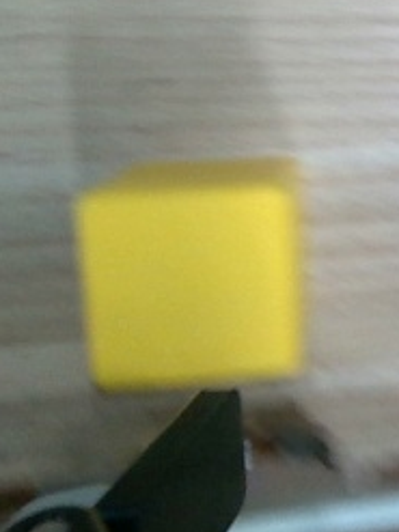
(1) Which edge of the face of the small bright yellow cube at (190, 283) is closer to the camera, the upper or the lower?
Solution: upper
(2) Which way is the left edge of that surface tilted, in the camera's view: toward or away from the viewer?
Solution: away
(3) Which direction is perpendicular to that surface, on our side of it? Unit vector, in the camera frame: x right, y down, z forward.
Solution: [-0.13, 0.24, -0.96]
